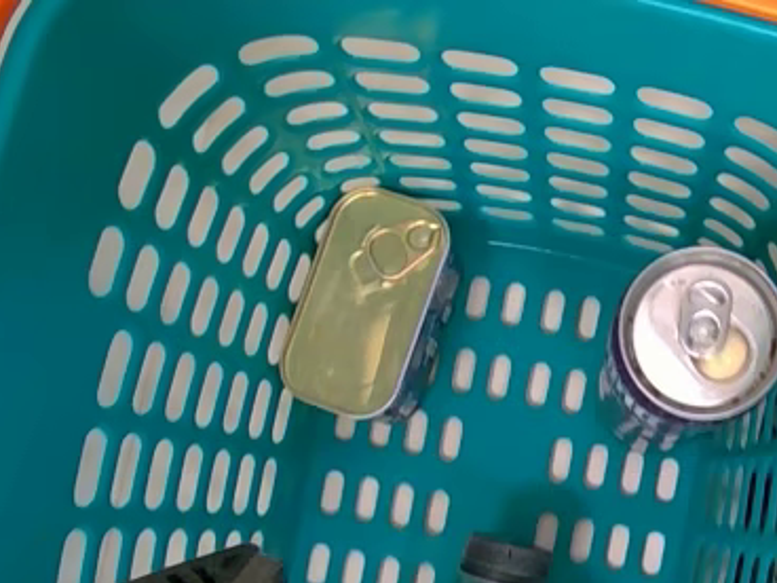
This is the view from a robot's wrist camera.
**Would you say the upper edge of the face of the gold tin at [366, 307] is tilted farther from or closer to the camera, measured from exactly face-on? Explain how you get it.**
Normal (right, down, forward): x=-0.25, y=-0.27, z=-0.93
Result: Farther.

